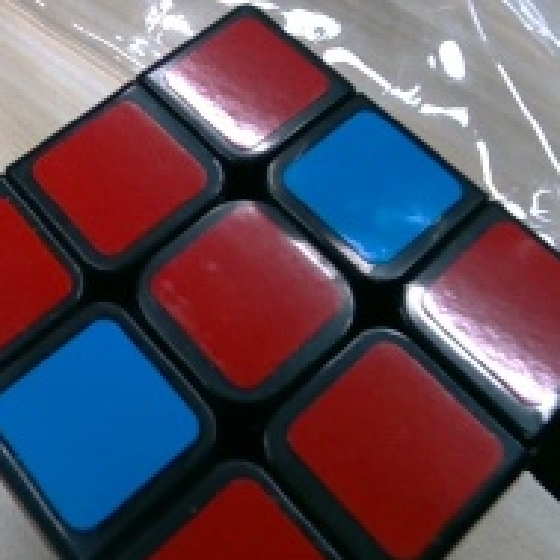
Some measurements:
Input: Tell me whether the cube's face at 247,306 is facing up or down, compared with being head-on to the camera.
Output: up
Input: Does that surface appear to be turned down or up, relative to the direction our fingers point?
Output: up
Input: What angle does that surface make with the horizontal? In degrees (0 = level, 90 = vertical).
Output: 1°
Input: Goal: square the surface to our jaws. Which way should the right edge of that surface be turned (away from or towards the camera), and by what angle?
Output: turn it 1° away from the camera
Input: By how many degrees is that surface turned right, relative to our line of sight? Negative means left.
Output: 7
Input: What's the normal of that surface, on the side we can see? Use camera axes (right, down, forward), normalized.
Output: (0.16, -0.36, -0.92)
